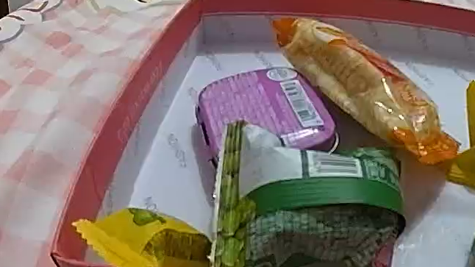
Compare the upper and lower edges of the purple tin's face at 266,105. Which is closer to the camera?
Lower.

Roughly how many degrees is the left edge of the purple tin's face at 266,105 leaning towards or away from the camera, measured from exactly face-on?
5 deg away.

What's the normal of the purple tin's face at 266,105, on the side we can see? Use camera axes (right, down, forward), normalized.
[-0.11, -0.76, -0.64]

